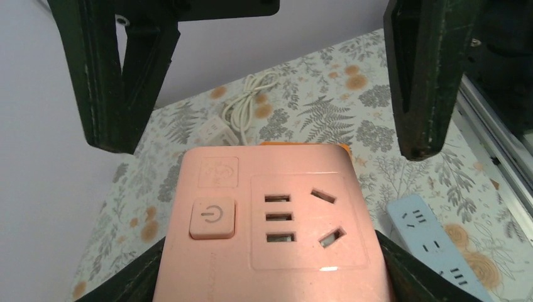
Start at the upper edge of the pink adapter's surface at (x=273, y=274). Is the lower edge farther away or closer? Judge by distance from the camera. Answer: closer
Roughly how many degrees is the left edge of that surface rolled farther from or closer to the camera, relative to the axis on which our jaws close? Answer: closer to the camera by 3 degrees
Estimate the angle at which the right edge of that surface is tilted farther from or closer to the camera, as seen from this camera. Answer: farther from the camera by 3 degrees
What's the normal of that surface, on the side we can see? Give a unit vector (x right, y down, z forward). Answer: [0.02, -0.69, -0.72]
